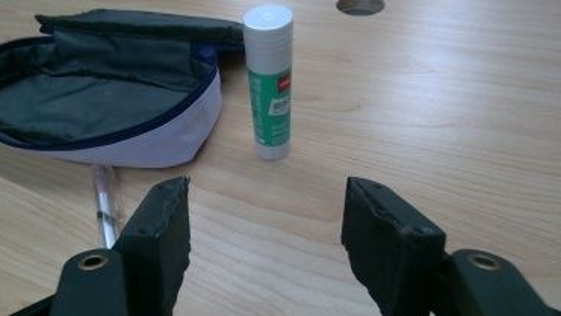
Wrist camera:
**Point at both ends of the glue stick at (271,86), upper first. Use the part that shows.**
(268,4) and (274,159)

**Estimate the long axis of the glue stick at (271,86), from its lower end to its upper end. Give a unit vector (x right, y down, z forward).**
(-0.01, -0.67, -0.75)

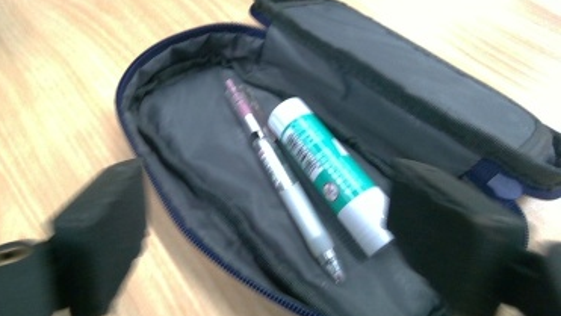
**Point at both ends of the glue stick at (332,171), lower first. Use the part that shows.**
(389,243) and (279,105)

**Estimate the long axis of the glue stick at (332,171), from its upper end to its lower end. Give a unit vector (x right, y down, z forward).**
(0.53, 0.74, -0.41)

